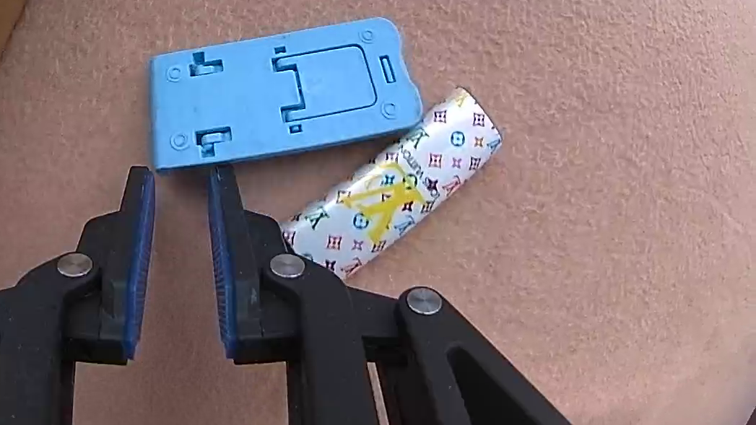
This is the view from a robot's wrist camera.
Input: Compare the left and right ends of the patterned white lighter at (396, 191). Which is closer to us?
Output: left
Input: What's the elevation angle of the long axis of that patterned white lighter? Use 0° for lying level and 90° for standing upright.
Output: 0°
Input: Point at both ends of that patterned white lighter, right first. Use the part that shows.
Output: (483, 108) and (302, 265)
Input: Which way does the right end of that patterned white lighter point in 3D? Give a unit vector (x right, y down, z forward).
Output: x=0.78, y=-0.62, z=0.10
